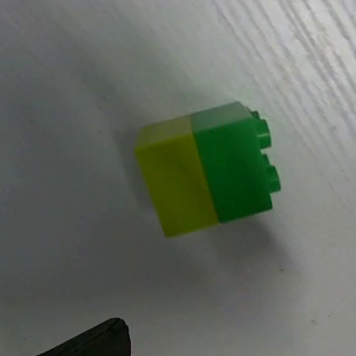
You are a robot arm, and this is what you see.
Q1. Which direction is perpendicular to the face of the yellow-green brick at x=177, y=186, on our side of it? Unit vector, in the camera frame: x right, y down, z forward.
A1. x=-0.03, y=0.30, z=-0.95

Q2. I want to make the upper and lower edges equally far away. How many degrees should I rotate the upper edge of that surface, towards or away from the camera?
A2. Turn it 19 degrees away from the camera.

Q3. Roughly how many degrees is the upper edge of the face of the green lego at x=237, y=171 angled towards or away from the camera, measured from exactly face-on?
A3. 16 degrees towards.

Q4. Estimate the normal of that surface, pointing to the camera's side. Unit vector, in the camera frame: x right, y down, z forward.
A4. x=-0.01, y=0.30, z=-0.96

